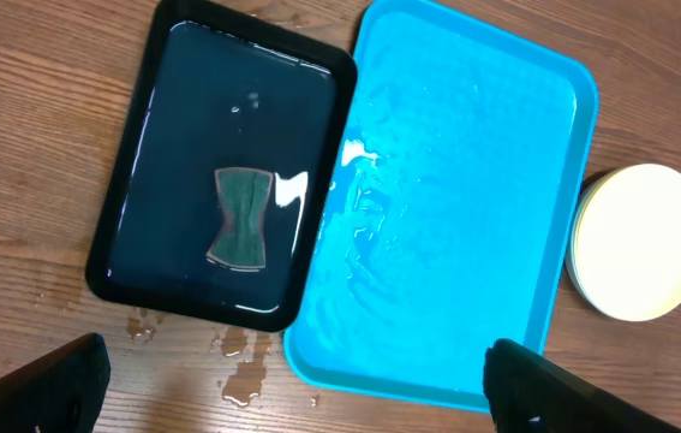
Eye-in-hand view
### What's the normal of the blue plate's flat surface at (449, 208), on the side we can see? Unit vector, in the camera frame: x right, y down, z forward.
(0.32, 0.02, -0.95)

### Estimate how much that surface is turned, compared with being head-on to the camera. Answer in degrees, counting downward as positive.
1

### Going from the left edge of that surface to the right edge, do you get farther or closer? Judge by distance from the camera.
farther

